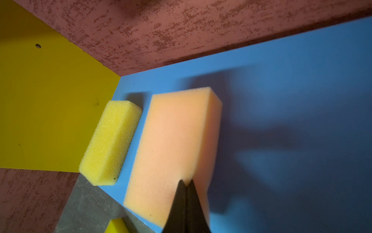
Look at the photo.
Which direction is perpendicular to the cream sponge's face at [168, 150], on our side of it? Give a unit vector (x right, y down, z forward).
(-0.53, -0.33, -0.78)
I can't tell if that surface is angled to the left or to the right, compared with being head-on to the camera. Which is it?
to the left
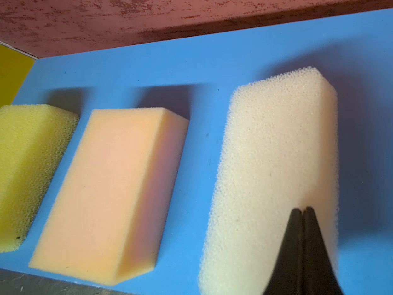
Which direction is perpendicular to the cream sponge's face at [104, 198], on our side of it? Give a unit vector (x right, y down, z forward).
(-0.60, -0.21, -0.77)
